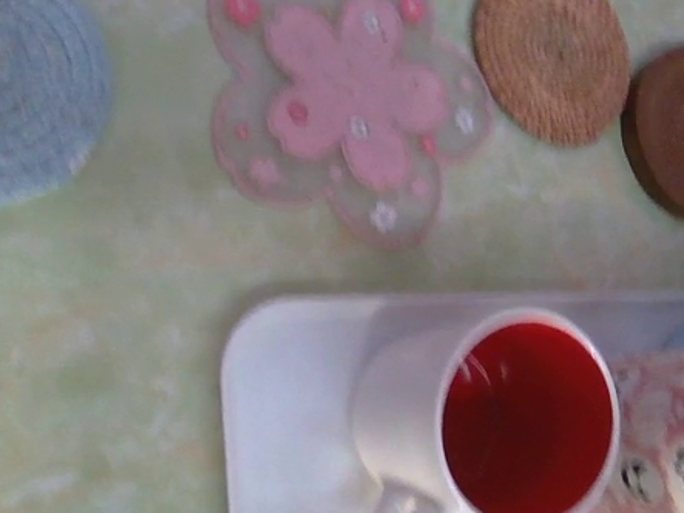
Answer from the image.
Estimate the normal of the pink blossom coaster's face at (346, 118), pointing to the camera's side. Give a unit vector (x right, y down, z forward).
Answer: [0.37, -0.22, -0.90]
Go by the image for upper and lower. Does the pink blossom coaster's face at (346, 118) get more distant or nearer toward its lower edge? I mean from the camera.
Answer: nearer
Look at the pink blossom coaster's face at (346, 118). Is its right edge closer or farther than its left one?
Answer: farther
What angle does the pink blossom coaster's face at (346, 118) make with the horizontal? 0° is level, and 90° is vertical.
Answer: 0°
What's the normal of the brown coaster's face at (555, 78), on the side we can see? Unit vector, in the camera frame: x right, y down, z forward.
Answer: [0.37, -0.22, -0.90]
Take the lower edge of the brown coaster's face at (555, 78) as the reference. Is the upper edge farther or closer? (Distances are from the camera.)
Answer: farther
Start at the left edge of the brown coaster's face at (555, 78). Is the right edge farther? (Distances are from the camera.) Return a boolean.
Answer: true
